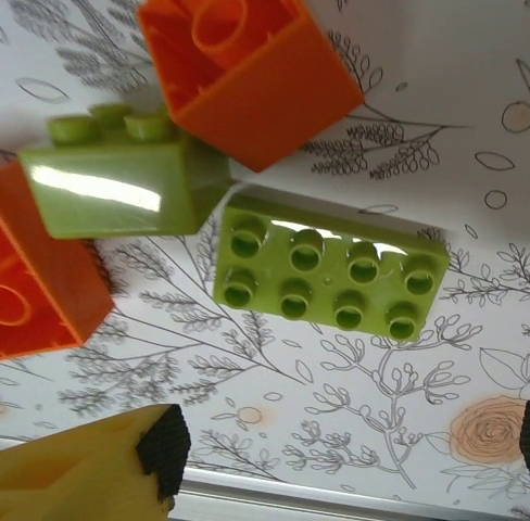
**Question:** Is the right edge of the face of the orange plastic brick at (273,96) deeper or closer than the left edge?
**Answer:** Deeper.

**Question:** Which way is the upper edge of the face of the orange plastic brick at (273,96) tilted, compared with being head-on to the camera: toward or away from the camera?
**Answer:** Toward.

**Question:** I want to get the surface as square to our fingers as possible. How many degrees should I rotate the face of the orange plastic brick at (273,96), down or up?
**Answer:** Turn it up by 41 deg.

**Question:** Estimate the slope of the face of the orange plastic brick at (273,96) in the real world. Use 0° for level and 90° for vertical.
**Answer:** 42 deg.

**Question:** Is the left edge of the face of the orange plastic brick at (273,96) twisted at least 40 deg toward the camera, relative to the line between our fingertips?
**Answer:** Nope.

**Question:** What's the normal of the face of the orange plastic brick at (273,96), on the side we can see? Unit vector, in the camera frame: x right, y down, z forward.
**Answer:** [0.30, 0.84, -0.45]

